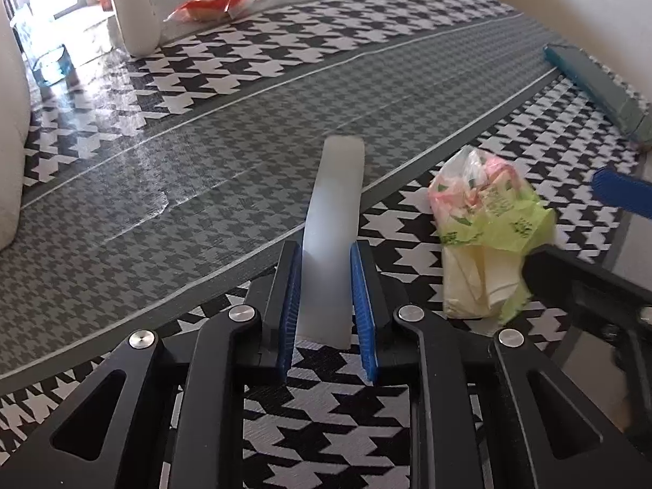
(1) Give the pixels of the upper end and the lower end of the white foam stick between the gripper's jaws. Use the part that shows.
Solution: (343,135) and (316,347)
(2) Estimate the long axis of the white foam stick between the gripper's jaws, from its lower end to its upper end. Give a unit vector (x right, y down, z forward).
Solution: [0.12, -0.89, 0.43]
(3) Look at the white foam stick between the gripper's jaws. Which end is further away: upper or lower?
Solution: the upper end
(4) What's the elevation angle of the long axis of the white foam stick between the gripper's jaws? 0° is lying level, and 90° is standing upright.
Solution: 2 degrees
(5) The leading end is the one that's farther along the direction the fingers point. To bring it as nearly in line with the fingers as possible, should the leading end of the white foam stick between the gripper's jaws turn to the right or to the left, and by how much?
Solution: turn it to the left by 9 degrees
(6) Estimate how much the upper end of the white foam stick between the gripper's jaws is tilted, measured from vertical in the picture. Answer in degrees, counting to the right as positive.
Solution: 7
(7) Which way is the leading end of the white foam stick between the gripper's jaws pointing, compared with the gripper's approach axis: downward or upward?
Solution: upward
